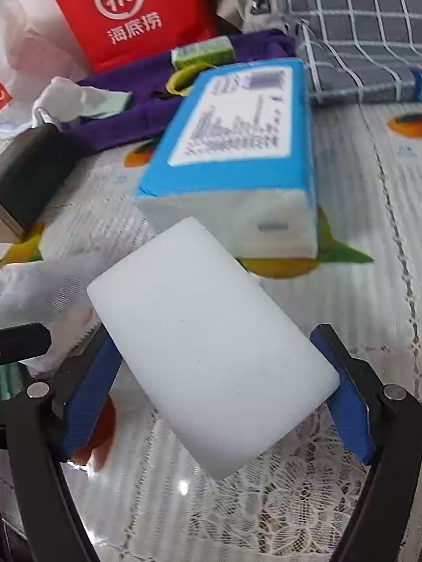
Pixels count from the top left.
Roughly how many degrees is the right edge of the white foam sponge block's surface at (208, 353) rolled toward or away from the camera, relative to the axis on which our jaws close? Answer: Toward the camera by 8 deg.
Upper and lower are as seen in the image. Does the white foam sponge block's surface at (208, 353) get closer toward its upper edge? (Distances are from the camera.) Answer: No.
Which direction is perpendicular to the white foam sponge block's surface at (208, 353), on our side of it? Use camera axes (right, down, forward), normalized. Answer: x=-0.15, y=-0.43, z=-0.89
